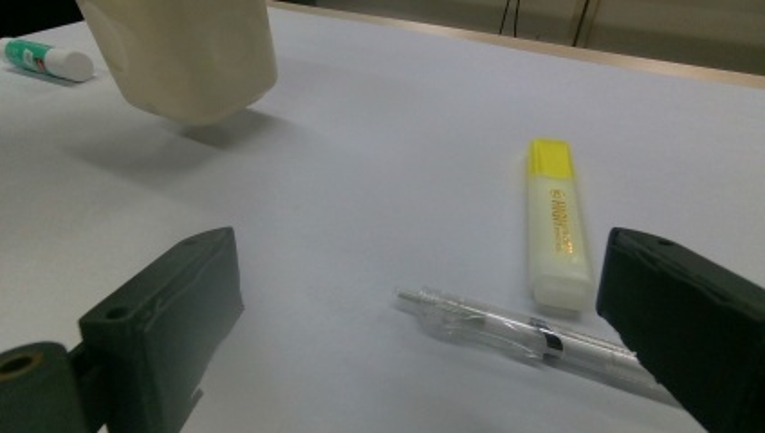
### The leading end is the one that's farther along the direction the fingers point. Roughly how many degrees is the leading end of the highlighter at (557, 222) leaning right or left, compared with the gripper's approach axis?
17° right

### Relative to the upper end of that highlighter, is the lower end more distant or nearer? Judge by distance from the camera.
Nearer

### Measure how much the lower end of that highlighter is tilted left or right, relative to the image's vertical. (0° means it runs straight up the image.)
4° right

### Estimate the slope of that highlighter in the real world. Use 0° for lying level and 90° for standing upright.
0°

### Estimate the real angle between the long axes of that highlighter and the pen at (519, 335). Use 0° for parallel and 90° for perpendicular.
83°

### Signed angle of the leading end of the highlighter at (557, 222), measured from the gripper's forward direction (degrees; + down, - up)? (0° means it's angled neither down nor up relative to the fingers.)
-24

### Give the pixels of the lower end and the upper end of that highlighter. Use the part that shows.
(563, 309) and (550, 137)

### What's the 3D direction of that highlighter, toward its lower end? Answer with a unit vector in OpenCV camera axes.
(-0.27, 0.65, -0.72)

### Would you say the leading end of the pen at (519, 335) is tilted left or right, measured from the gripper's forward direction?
Left

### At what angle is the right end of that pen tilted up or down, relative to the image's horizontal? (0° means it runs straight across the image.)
17° down

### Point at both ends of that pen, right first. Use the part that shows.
(678, 384) and (395, 297)

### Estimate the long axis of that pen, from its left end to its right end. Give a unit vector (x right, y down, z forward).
(0.92, 0.22, -0.32)

